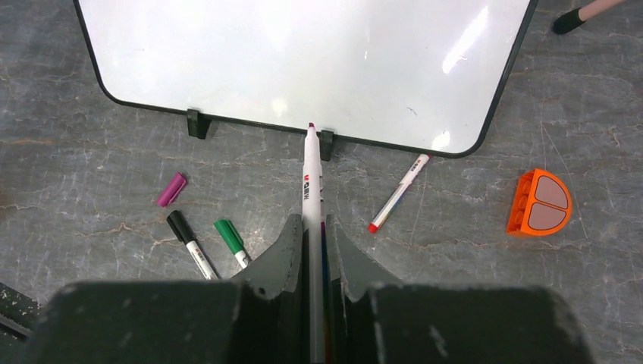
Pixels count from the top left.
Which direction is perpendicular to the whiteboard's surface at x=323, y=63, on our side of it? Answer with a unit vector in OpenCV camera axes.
(-0.28, 0.51, -0.81)
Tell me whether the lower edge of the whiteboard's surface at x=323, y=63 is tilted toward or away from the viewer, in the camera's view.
away
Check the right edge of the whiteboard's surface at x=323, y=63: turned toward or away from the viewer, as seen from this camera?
toward
